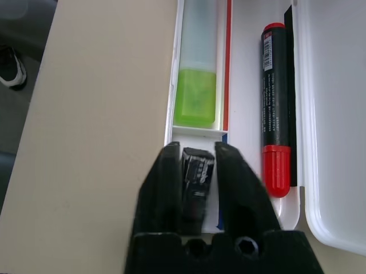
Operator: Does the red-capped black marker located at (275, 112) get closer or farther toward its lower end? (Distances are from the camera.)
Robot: Closer
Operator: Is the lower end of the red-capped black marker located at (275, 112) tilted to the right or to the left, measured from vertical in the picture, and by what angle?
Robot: 2° to the right
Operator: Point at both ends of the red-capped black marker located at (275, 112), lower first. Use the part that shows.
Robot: (277, 197) and (272, 23)
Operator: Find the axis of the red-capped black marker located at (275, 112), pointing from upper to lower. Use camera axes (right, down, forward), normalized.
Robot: (-0.06, 0.98, -0.20)
